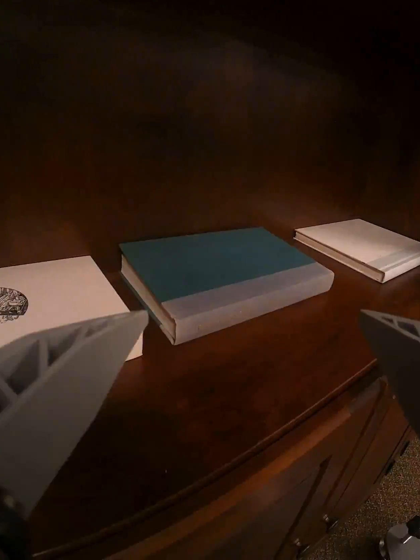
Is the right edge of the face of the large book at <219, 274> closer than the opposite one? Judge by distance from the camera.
Nope.
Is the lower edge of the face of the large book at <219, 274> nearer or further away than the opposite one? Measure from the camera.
Nearer.
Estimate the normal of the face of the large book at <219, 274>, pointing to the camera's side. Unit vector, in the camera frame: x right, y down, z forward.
(0.13, -0.84, -0.52)
